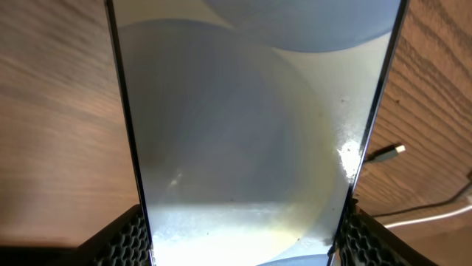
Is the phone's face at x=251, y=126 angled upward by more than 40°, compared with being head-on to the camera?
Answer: No
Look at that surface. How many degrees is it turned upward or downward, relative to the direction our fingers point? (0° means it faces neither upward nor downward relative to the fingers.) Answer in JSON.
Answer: {"direction": "up", "degrees": 2}
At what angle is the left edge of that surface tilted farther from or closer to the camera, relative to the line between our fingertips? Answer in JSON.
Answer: {"direction": "farther", "degrees": 1}
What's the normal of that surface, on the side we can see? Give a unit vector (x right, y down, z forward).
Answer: (-0.02, 0.40, -0.92)
